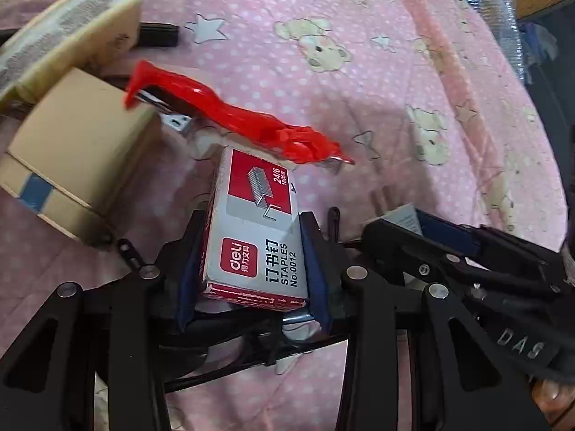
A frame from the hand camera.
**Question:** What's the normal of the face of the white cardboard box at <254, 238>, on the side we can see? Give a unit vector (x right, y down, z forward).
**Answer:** [0.45, -0.53, -0.72]

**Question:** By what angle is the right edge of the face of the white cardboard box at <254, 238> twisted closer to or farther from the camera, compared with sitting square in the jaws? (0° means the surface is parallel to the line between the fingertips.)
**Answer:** farther from the camera by 20 degrees

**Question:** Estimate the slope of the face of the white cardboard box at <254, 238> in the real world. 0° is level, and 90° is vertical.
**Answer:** 22 degrees

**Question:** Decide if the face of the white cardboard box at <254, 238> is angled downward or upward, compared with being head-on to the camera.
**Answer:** upward

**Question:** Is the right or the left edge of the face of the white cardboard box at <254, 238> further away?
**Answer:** the right edge

